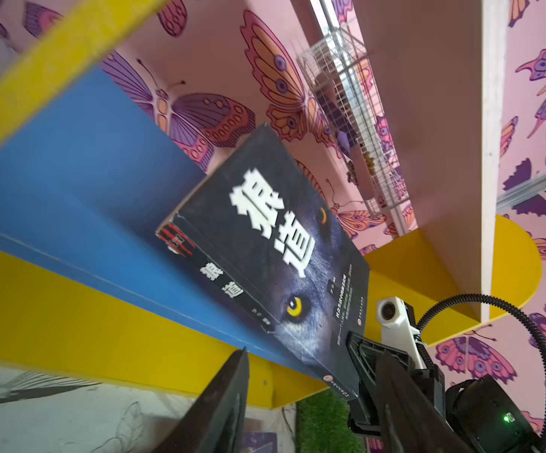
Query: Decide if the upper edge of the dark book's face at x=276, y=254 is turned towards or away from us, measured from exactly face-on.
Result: Away
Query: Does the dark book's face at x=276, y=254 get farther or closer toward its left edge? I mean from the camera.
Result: Closer
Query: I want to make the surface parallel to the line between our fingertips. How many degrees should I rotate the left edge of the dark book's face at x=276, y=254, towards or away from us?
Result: Turn it away from us by 55°
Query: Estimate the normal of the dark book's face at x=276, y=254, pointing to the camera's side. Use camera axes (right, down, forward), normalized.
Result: [0.73, -0.21, -0.65]
